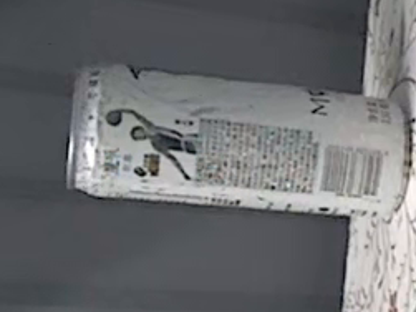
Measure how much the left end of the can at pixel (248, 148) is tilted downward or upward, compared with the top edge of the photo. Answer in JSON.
{"direction": "up", "degrees": 7}
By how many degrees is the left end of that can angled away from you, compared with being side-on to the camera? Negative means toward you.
-7
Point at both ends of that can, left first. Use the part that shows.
(71, 125) and (407, 169)
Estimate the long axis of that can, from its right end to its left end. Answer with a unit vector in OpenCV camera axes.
[-0.99, -0.12, -0.09]
